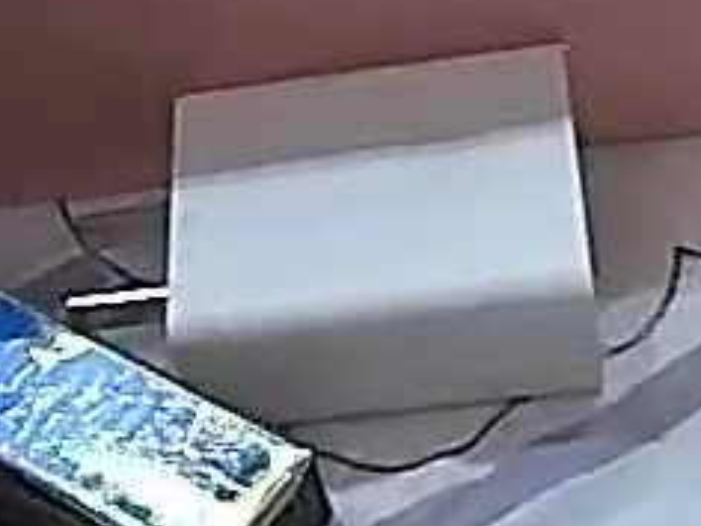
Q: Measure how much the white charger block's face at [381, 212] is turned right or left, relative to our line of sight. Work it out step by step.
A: Normal (right, down, forward): (-0.17, -0.57, -0.81)
Result: left by 11°
